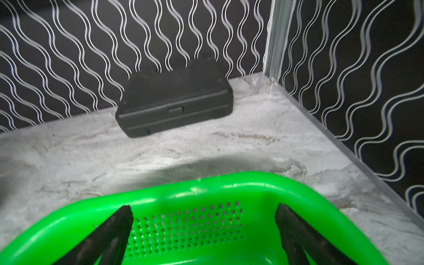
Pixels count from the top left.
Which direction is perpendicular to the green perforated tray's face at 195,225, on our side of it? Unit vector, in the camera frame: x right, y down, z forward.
x=0.08, y=0.47, z=-0.88
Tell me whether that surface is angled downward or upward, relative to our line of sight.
down
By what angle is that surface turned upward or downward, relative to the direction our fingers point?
1° down
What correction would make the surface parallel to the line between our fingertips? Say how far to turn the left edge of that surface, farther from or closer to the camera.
turn it 3° farther from the camera
